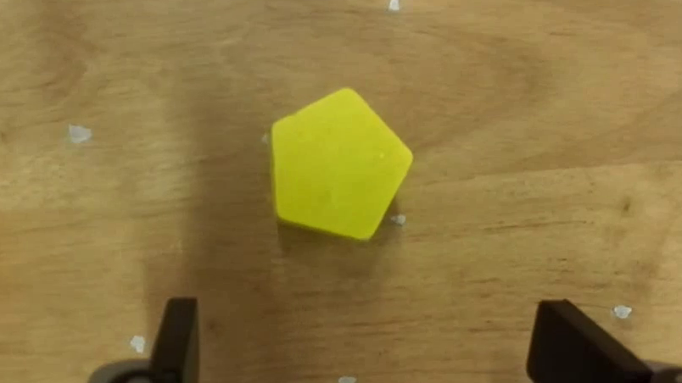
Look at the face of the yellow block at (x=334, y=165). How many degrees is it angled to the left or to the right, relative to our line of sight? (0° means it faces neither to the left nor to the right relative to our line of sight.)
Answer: Right by 8°.
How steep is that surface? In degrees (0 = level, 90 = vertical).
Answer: 5°.
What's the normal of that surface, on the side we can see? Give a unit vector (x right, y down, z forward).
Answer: [0.15, 0.03, -0.99]
